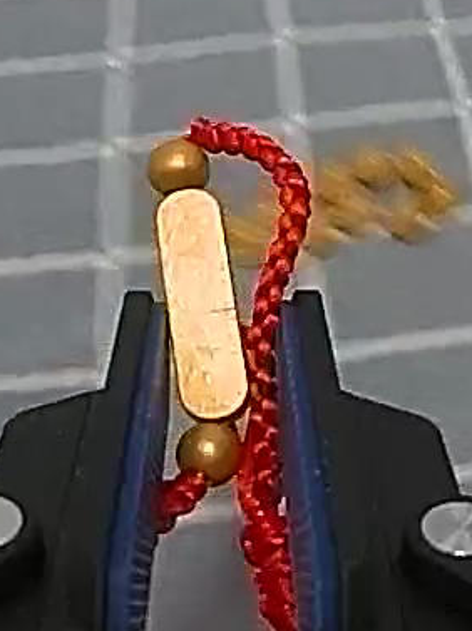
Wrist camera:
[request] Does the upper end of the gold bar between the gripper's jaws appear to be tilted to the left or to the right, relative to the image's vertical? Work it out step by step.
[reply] Ends: upper (185, 188); lower (219, 418)
Result: Left
